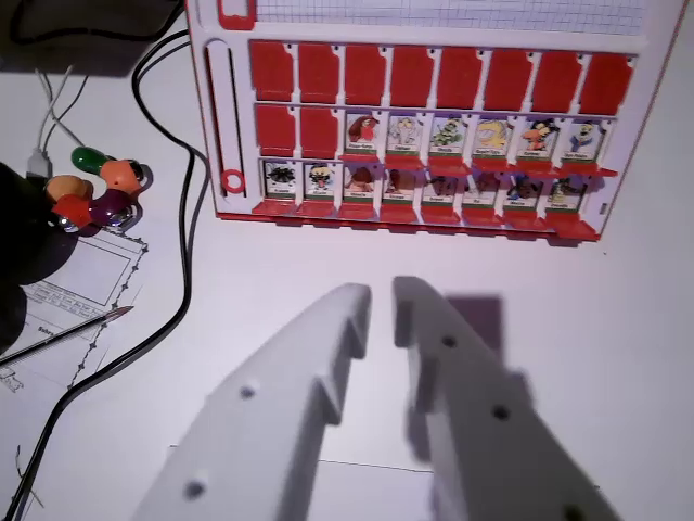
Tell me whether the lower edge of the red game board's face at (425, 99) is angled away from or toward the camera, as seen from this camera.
Away.
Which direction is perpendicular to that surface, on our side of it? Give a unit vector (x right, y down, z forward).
[-0.08, 0.53, -0.84]
